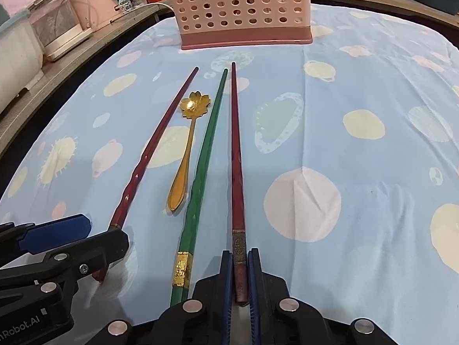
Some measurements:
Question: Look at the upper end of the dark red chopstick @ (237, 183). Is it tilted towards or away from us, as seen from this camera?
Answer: Away from us

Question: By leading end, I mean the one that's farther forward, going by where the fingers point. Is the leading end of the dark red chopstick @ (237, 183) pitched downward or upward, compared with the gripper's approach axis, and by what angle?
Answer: 41 degrees upward

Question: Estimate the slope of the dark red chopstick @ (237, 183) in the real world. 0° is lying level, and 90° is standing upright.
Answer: 1 degree

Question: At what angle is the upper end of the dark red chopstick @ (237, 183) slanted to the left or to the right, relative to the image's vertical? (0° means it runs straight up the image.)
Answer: 2 degrees to the left

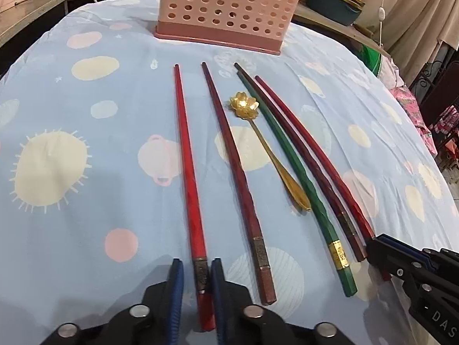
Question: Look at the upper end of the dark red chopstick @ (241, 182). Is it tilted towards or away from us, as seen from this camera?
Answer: Away from us

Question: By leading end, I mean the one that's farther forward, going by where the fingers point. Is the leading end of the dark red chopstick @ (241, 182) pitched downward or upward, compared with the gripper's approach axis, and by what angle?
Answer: 47 degrees upward

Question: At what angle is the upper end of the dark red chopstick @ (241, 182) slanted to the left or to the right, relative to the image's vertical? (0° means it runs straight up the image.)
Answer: 15 degrees to the left

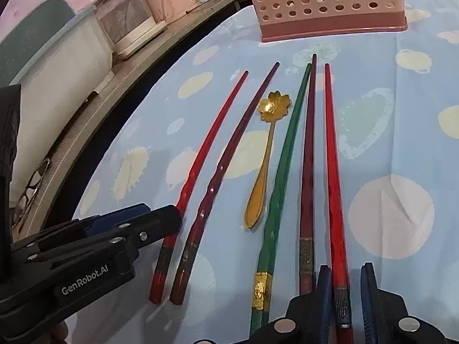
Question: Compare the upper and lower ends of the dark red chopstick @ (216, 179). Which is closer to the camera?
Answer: The lower end

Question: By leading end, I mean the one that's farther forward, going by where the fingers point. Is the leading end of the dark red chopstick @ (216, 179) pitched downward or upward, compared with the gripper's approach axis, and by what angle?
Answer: 46 degrees upward

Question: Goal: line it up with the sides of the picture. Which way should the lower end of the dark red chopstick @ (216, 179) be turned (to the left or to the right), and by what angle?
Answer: Turn it 23 degrees to the right

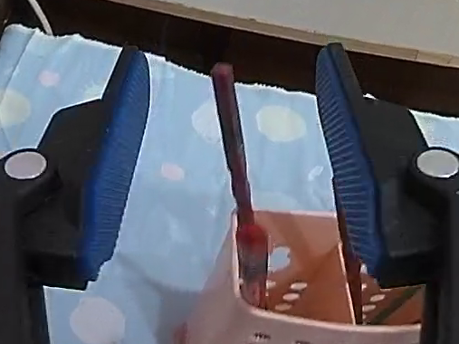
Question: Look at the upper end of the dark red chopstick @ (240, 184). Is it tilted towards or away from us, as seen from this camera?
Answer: Towards us

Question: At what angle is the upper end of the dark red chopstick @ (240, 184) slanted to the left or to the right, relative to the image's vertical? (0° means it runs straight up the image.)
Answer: 10 degrees to the left

